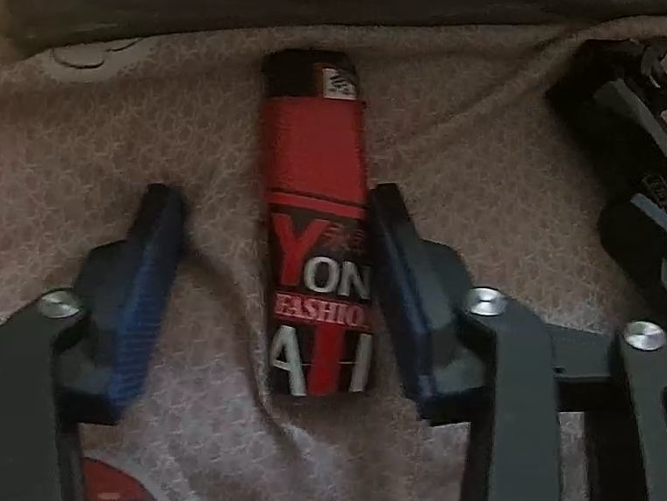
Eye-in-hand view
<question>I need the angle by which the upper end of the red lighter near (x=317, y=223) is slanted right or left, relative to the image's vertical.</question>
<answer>2 degrees left.</answer>
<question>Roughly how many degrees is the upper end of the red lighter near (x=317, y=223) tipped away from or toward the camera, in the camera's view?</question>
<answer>6 degrees away.</answer>
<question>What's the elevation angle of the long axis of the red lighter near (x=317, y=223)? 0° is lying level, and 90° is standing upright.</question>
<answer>0 degrees.</answer>
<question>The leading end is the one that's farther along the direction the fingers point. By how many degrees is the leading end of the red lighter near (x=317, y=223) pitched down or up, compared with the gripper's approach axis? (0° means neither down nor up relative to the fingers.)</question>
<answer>52 degrees up.</answer>
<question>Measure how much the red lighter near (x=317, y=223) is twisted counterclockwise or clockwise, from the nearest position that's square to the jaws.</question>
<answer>1 degree counterclockwise.</answer>
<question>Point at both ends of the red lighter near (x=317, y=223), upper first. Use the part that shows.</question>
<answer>(x=311, y=49) and (x=320, y=395)</answer>
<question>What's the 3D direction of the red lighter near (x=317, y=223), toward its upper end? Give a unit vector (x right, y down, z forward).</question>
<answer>[-0.04, -1.00, 0.04]</answer>
